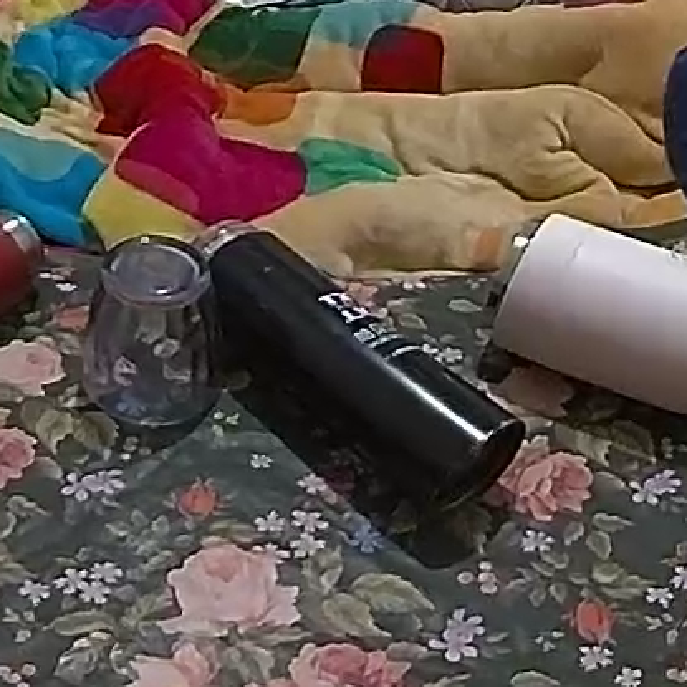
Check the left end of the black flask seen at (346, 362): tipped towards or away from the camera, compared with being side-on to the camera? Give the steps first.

Ends: left (204, 234); right (493, 482)
Axis, right to left (right, down, forward): (-0.65, -0.59, 0.48)
Result: away

